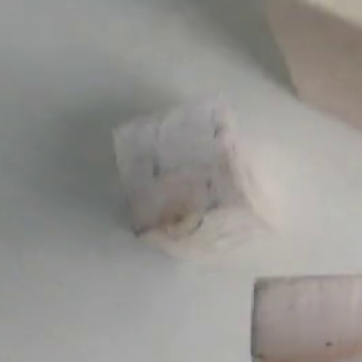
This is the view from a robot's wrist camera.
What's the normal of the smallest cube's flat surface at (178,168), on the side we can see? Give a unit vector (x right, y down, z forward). (-0.36, -0.26, -0.89)
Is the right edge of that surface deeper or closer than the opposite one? closer
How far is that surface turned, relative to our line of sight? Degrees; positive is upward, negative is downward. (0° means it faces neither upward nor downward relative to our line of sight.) 17
